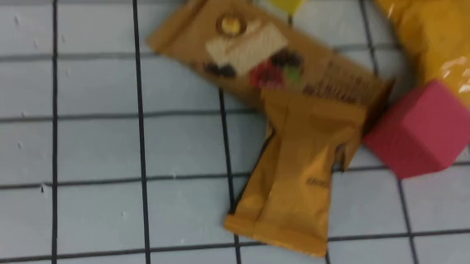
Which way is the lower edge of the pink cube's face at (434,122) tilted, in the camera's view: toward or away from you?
Toward.
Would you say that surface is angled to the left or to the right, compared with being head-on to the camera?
Right.
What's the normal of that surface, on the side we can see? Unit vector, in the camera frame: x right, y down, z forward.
[0.13, -0.37, -0.92]
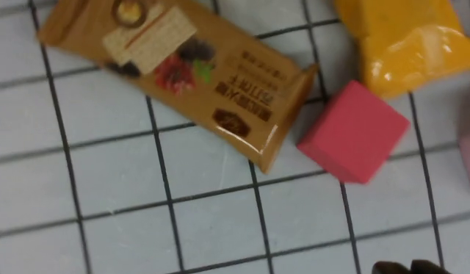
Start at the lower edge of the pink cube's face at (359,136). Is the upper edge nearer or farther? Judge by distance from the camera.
Farther.
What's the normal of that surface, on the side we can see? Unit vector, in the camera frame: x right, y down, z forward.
[0.04, -0.16, -0.99]
